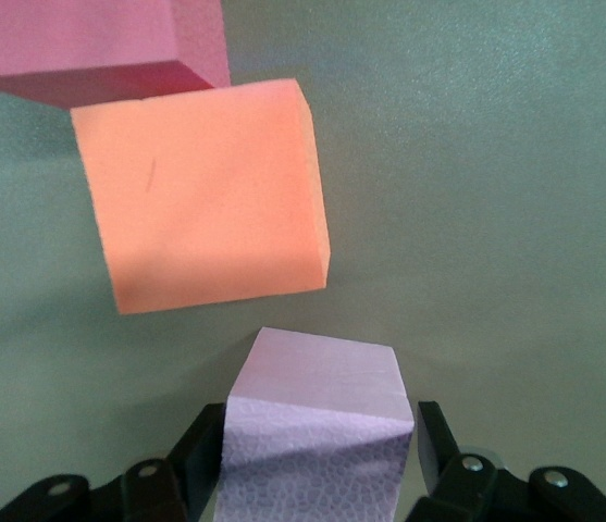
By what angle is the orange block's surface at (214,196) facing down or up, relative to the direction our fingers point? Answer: 7° down
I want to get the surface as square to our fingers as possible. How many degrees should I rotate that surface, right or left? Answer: turn it 3° left
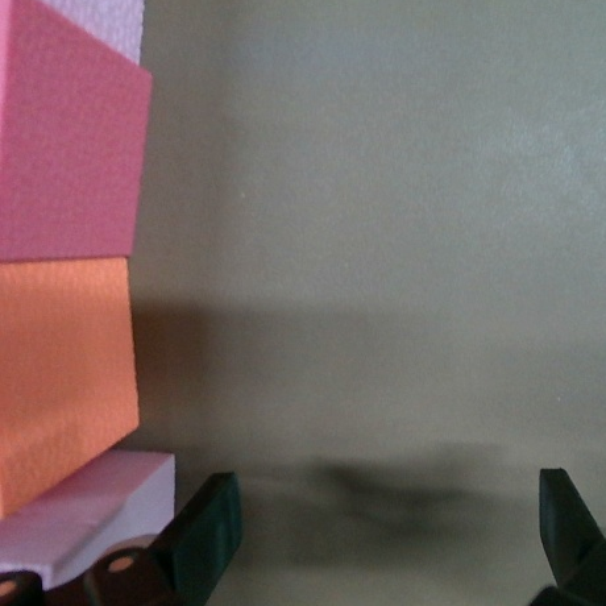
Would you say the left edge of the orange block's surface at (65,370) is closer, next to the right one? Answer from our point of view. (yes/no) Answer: yes
